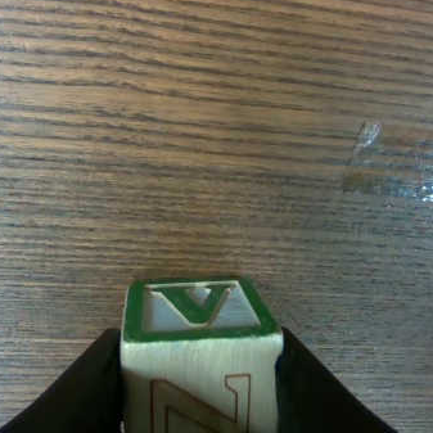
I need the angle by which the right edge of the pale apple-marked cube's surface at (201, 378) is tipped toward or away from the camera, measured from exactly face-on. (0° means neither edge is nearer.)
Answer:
7° away
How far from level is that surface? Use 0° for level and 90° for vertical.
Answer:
2°
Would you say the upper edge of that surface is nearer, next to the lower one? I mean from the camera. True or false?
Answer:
True
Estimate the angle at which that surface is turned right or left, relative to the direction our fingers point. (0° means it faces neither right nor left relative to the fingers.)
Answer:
6° right
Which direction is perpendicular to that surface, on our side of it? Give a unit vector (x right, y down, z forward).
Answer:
(0.13, 0.19, -0.97)
